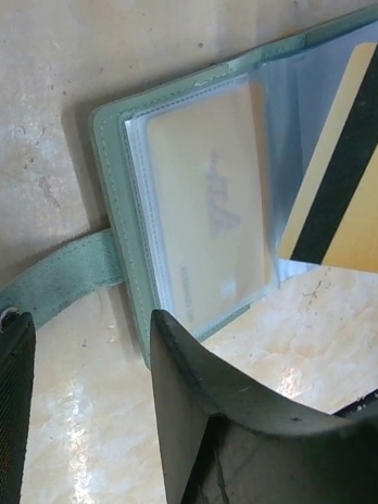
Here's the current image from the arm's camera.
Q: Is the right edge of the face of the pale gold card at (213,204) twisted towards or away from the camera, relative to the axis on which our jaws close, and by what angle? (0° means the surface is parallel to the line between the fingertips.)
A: Away from the camera by 31 deg
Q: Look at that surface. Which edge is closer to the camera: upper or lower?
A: The upper edge
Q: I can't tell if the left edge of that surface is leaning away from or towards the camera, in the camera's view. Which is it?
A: Towards the camera
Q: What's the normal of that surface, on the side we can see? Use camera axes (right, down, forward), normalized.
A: (0.66, 0.27, -0.70)
